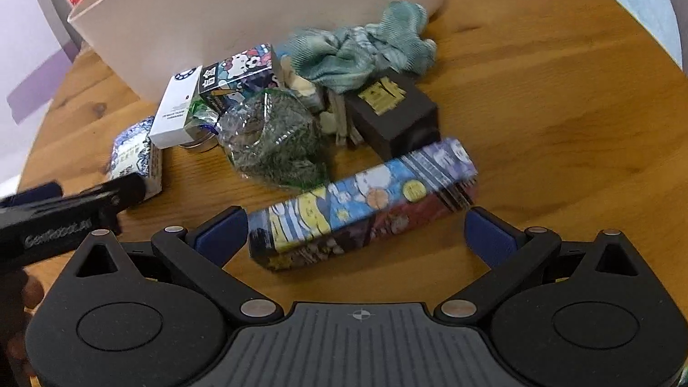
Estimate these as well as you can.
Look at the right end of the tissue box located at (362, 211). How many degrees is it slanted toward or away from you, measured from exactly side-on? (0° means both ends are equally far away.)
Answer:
4 degrees toward.
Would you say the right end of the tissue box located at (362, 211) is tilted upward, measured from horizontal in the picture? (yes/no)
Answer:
Yes.
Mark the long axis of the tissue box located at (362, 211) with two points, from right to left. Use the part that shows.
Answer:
(474, 166) and (248, 249)
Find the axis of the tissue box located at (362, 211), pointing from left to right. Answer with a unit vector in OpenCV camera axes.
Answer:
(0.93, -0.35, -0.10)
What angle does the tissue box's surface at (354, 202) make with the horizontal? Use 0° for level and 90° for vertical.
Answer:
0 degrees.
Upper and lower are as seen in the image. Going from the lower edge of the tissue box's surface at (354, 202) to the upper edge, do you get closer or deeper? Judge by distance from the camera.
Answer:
Deeper.
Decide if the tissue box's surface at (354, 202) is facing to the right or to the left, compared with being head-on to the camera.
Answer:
Left.
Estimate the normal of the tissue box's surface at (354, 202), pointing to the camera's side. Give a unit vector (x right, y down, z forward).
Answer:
(-0.26, -0.43, -0.87)
